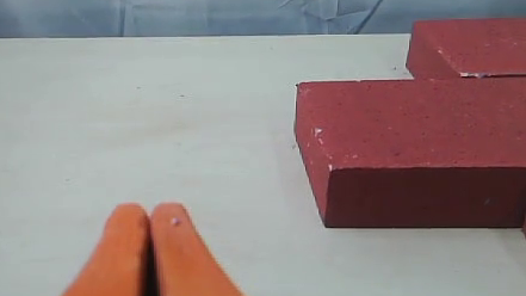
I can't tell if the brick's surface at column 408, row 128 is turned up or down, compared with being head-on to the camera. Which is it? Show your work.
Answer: Normal (right, down, forward): x=0.06, y=-0.83, z=-0.55
Result: up
